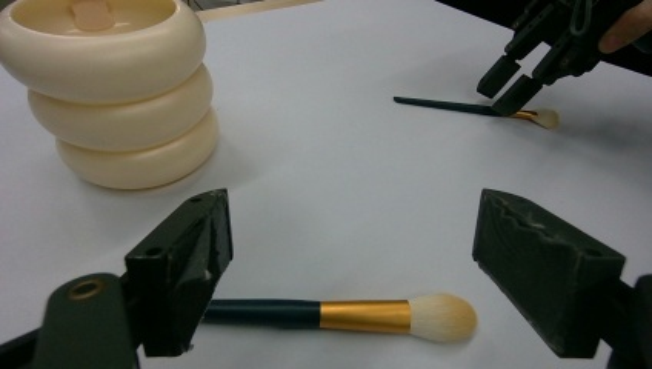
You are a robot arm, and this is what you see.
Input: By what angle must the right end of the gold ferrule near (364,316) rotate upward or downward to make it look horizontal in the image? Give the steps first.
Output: Ends: right (410,318); left (320,314)
Result: turn it upward by 3°
